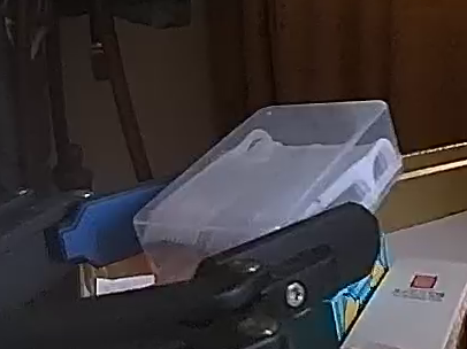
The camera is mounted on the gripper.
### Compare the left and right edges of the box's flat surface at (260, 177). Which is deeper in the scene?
left

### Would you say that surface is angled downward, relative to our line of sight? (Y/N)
N

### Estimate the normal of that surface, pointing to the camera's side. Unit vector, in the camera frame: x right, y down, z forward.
[-0.29, -0.88, -0.38]

